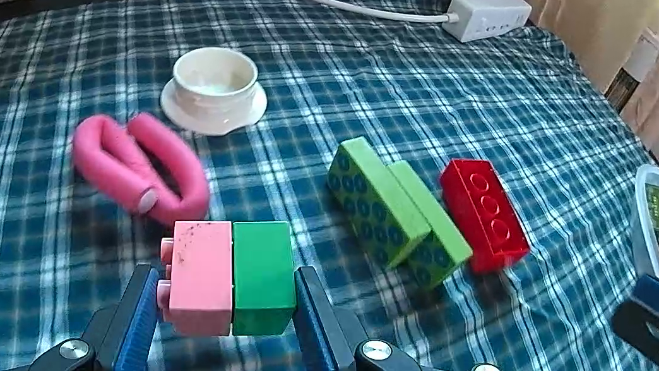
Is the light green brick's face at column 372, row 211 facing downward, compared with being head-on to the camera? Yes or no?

Yes.

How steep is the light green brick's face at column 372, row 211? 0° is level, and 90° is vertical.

86°.

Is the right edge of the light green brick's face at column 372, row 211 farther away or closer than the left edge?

Closer.

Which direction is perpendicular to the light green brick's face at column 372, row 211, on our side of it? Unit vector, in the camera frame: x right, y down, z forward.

x=-0.80, y=0.23, z=-0.56

